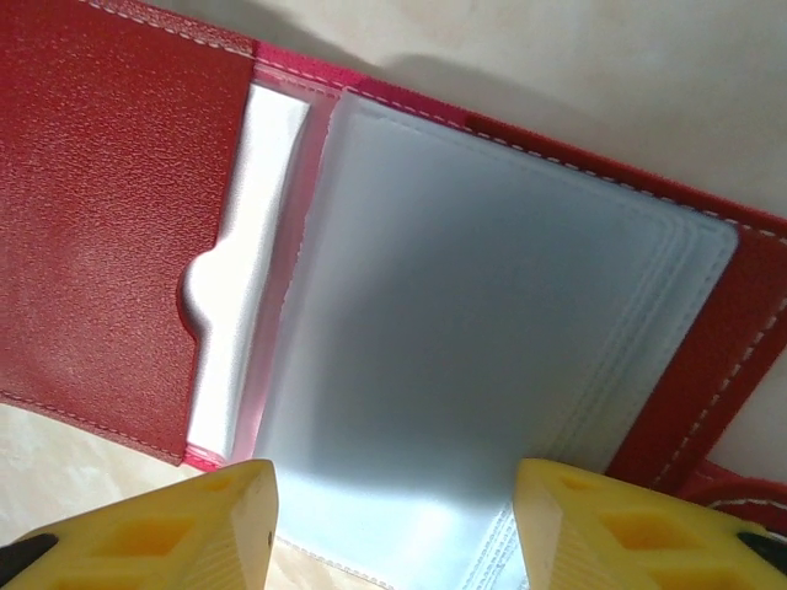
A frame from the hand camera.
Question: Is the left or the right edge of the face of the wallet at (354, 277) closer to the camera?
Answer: the right edge

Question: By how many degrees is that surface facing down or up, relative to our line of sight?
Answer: down by 13 deg

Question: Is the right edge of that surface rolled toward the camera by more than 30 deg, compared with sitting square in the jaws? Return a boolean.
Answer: false

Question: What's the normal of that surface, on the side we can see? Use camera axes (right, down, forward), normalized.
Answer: [-0.32, 0.24, -0.91]

